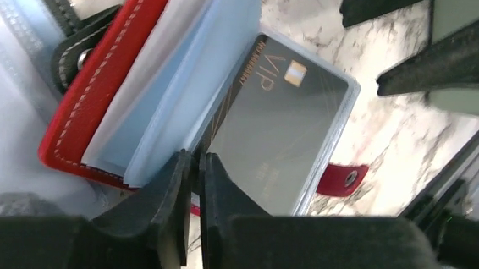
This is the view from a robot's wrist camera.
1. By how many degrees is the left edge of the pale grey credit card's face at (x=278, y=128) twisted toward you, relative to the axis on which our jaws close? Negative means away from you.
9
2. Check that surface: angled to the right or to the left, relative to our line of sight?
right
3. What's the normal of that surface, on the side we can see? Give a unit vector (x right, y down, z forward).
x=0.23, y=-0.10, z=-0.97
